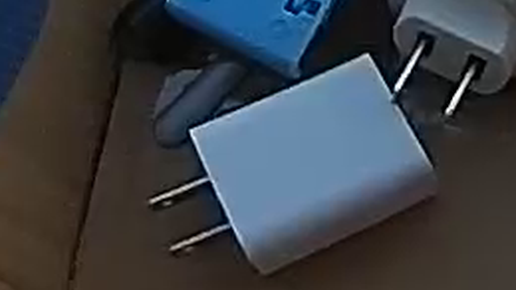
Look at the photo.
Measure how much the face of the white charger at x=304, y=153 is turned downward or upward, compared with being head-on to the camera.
Up by 20°

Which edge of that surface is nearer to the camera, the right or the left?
Right

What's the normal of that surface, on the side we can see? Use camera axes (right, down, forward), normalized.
(-0.18, -0.34, -0.92)

